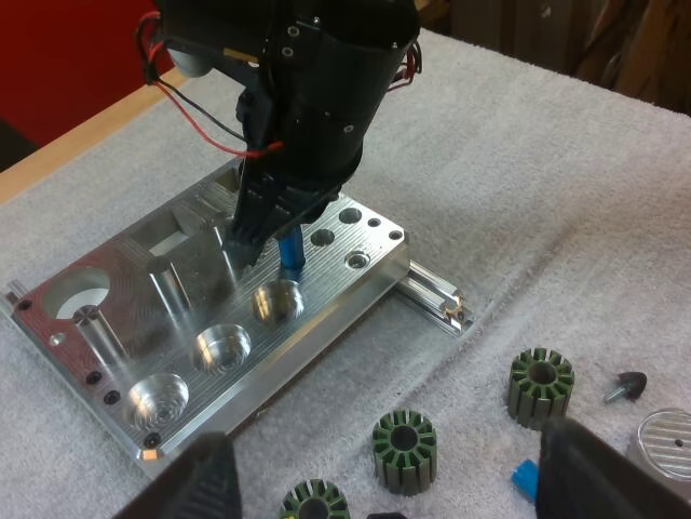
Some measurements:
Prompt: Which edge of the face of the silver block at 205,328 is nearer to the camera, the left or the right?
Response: the right edge

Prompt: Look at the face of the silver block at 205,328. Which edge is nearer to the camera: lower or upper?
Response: the lower edge

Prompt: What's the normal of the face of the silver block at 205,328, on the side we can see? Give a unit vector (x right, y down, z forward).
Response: [-0.10, -0.65, -0.75]

